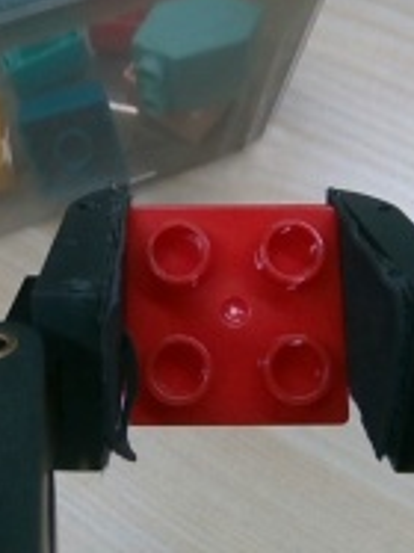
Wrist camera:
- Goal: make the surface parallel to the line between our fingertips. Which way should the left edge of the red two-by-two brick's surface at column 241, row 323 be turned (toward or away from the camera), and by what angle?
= Turn it 1° away from the camera
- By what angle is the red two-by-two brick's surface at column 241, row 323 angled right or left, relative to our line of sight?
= 7° right
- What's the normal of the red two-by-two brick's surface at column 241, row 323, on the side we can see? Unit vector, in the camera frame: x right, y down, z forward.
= (0.08, -0.10, -0.99)
